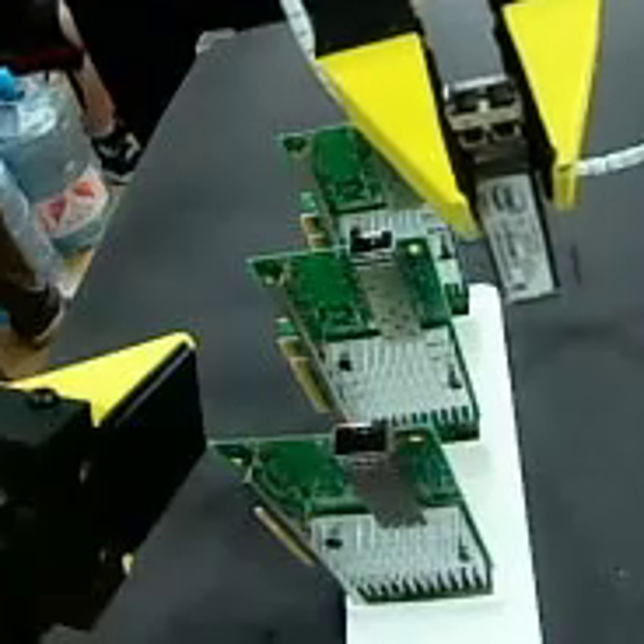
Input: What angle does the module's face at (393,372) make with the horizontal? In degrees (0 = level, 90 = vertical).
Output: 89 degrees
